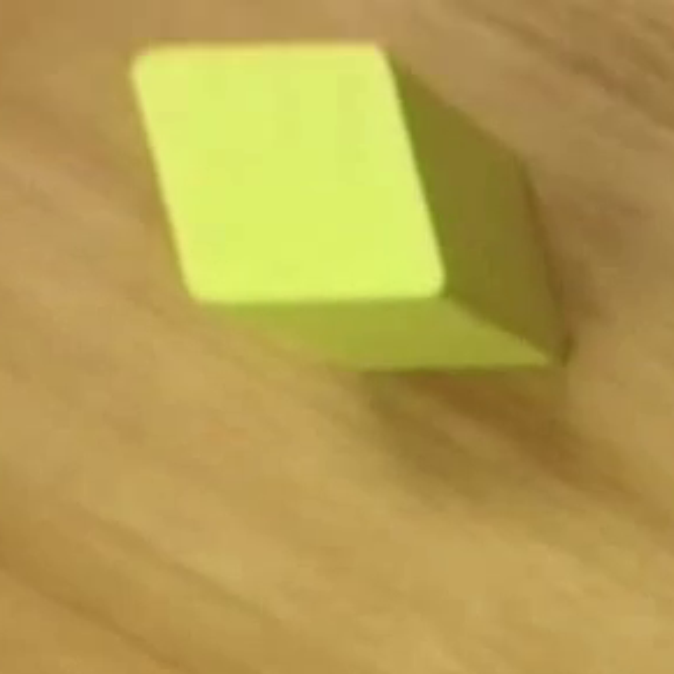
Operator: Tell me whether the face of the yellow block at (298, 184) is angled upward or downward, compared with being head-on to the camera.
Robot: Up.
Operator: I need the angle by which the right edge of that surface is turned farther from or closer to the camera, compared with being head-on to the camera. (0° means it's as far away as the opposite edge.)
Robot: Closer by 30°.
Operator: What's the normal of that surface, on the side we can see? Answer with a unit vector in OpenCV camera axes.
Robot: [-0.47, -0.18, -0.86]
